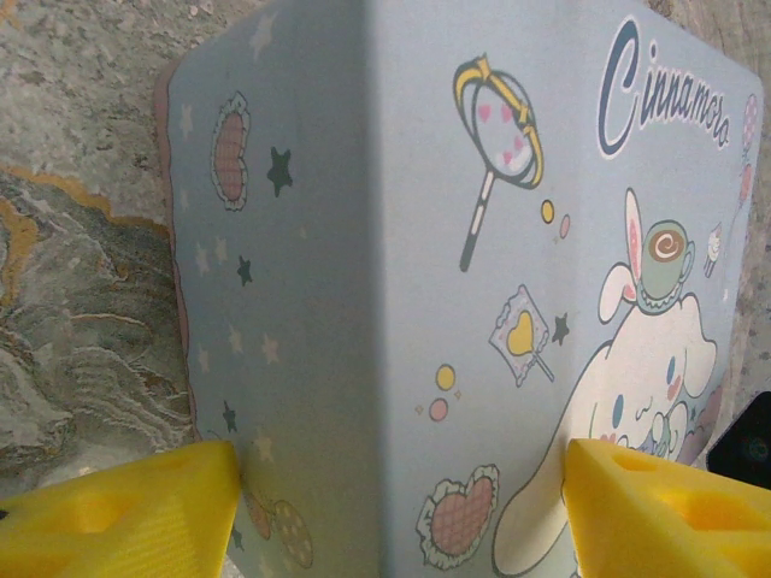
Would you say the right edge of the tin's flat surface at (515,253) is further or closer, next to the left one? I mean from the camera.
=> further
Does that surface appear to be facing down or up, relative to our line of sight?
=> down
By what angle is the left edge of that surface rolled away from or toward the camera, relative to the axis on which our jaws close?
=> toward the camera by 41°
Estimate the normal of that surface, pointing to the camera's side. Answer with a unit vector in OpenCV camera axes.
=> [0.65, 0.15, -0.75]
